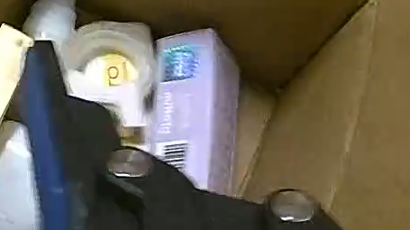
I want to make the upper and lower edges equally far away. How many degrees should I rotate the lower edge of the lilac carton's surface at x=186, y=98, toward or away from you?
turn it away from me by 16°
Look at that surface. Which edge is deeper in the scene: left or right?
left
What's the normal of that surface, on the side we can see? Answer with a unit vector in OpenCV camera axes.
(-0.11, -0.24, -0.96)
